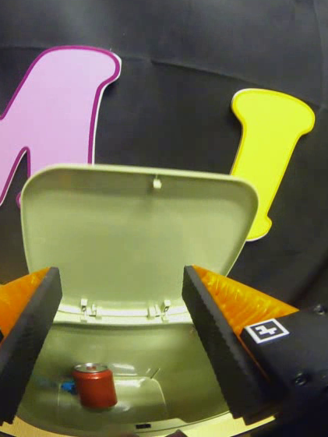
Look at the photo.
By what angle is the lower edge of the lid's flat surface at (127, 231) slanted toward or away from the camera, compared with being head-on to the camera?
away from the camera by 36°
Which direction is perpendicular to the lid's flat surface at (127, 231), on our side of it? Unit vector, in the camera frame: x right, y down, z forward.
(0.19, 0.54, -0.82)
